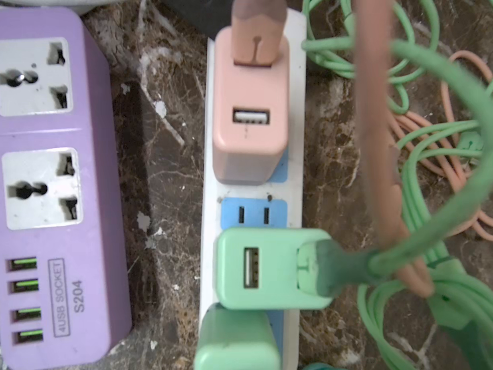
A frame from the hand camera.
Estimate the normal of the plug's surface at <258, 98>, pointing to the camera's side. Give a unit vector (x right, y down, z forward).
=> (0.03, -0.17, -0.98)
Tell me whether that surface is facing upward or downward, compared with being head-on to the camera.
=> Up.
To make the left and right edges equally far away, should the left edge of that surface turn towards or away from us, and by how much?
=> Turn it 5 deg away from us.
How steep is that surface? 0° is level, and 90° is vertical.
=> 5 deg.
